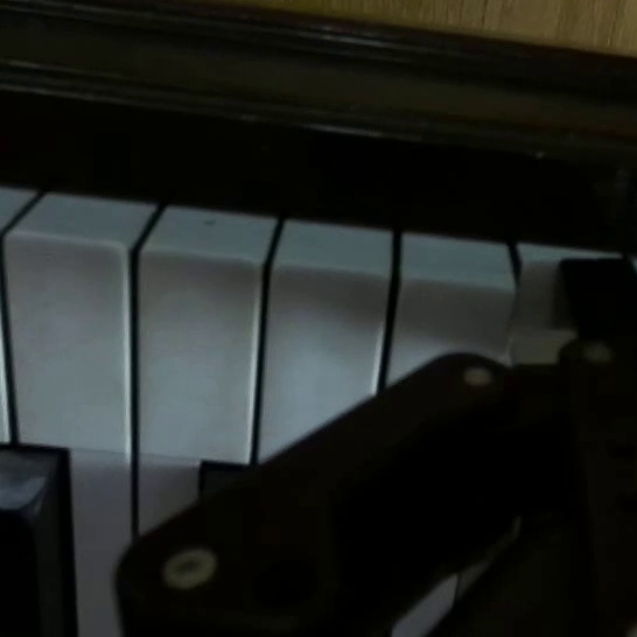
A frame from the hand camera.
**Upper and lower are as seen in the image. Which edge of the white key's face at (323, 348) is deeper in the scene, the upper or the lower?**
The lower edge.

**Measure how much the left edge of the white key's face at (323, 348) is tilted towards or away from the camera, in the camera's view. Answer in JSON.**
{"direction": "away", "degrees": 6}

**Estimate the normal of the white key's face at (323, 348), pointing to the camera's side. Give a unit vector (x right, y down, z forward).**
(-0.09, 0.51, -0.86)

